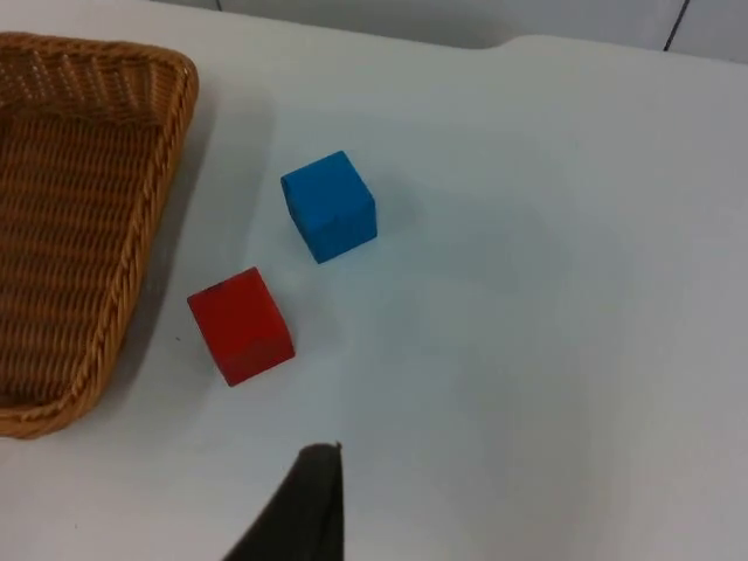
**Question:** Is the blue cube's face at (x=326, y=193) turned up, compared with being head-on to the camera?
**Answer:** yes

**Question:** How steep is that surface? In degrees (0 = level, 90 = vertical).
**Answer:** 1 deg

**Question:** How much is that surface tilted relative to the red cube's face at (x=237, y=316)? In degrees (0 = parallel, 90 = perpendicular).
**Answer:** 1 deg

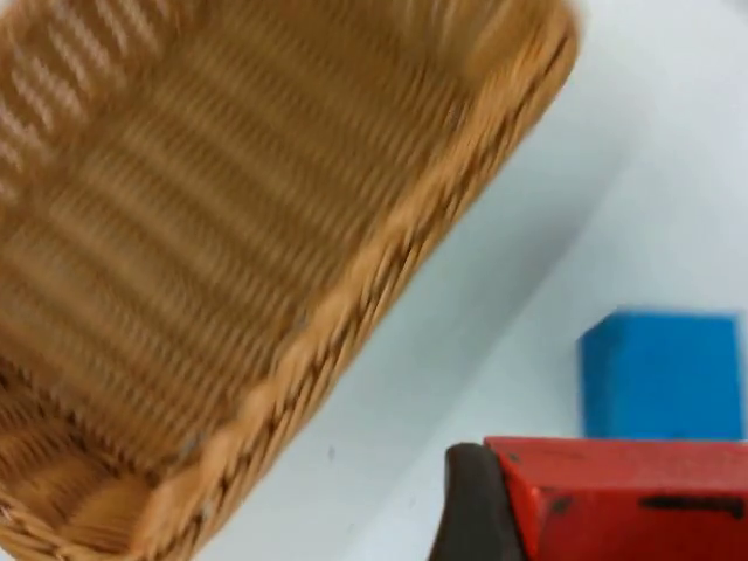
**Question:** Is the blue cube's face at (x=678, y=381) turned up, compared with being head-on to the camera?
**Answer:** yes

